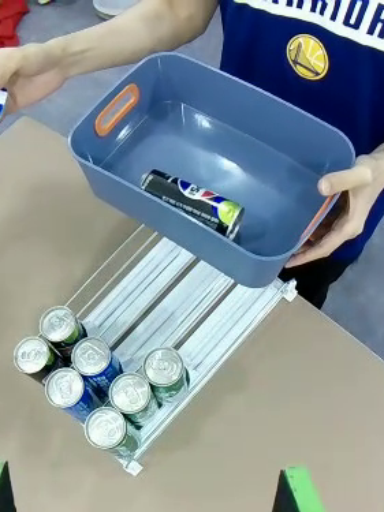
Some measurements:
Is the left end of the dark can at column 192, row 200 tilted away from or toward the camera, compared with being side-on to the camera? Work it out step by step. Ends: left column 143, row 177; right column 242, row 224
Axis, right to left (right, down, forward): (-0.86, -0.45, 0.23)
Result: Away.
